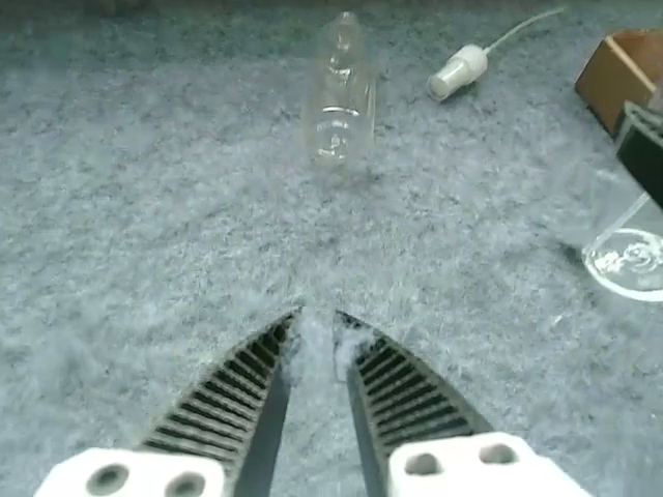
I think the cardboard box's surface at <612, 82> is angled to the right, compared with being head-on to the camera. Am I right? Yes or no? No.
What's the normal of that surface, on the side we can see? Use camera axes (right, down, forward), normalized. x=-0.96, y=0.19, z=-0.22
